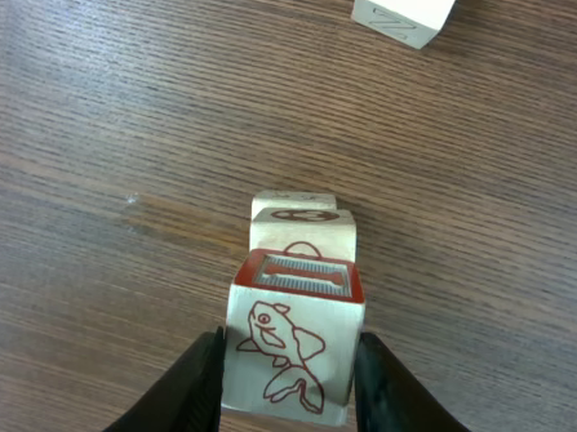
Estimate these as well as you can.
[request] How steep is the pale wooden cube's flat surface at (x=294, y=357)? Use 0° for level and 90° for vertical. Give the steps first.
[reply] Normal (right, down, forward): [-0.08, 0.16, -0.98]
Up: [-0.08, 0.18, -0.98]
Result: 1 degree
